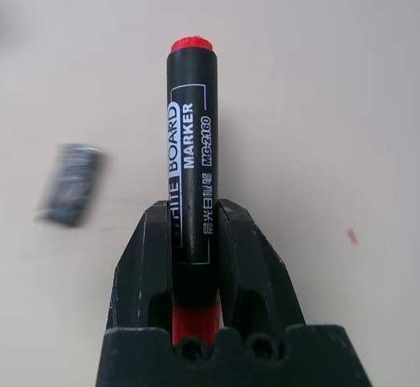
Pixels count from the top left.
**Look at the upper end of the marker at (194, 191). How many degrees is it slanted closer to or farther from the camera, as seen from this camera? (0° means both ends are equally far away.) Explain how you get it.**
Ends: upper (191, 37); lower (196, 344)
Axis, lower to upper (right, down, forward): (-0.02, -1.00, 0.07)
Result: farther by 5 degrees

